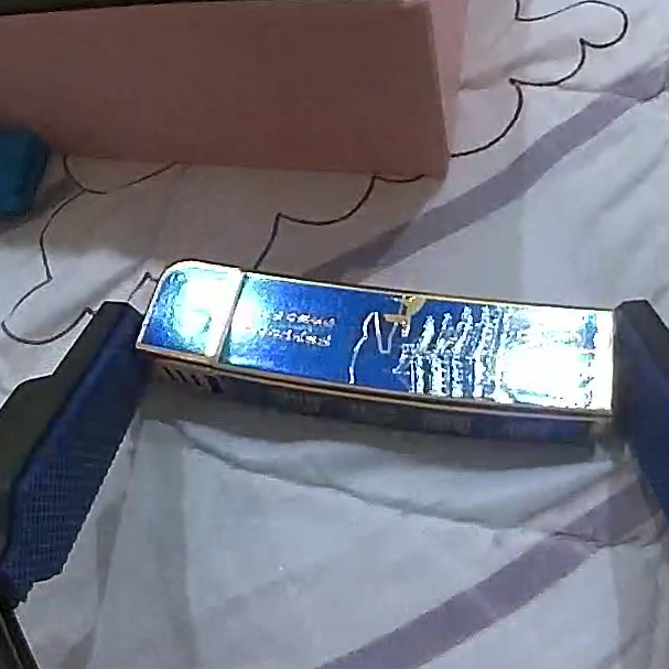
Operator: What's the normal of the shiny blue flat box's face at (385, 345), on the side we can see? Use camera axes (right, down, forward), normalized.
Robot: (-0.14, -0.40, -0.91)
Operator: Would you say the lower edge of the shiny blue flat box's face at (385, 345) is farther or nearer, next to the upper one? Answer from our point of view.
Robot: Nearer.
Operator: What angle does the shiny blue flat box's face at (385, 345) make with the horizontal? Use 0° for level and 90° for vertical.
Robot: 4 deg.
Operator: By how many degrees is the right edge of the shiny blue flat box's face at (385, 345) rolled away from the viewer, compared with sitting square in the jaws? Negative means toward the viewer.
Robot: -6
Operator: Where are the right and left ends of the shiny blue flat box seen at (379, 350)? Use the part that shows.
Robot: (618, 376) and (142, 306)
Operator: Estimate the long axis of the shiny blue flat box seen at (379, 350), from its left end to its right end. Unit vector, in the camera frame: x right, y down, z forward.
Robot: (0.96, 0.15, -0.22)
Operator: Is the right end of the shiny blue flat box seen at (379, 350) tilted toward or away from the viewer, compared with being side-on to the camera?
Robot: Toward.
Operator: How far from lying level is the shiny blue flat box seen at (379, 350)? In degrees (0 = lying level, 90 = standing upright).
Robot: 4 deg.
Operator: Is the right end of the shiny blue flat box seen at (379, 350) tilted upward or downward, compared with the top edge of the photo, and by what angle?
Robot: Down by 8 deg.
